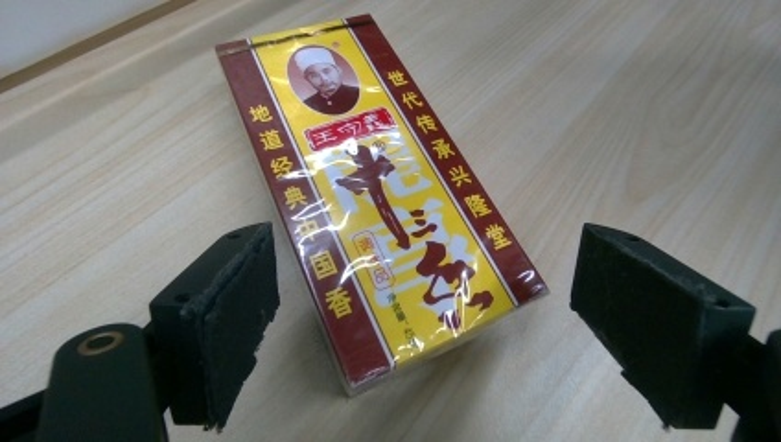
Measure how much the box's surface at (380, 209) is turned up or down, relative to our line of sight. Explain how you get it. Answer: Normal (right, down, forward): (0.11, -0.46, -0.88)
Result: 29° up
